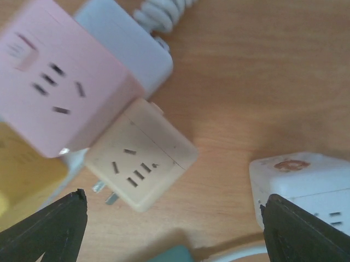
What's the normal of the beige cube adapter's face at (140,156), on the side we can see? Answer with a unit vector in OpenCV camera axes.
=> (0.03, 0.04, -1.00)
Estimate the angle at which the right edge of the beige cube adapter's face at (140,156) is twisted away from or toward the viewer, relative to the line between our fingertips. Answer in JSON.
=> {"direction": "away", "degrees": 2}
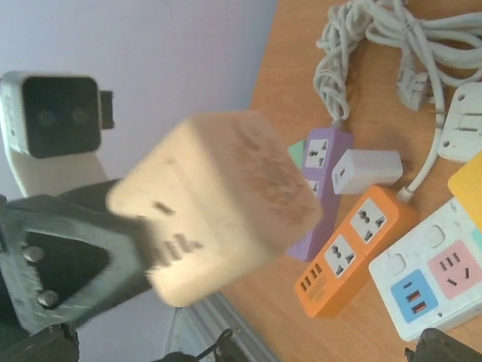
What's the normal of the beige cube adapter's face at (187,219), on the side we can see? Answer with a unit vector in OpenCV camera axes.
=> (-0.50, 0.16, -0.85)
